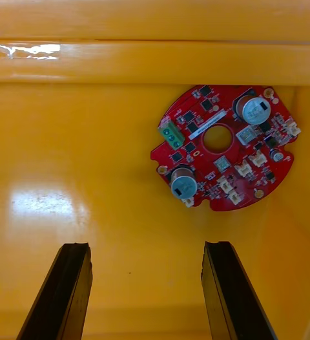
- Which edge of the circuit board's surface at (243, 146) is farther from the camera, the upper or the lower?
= lower
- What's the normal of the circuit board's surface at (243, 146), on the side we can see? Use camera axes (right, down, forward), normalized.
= x=-0.02, y=0.39, z=-0.92
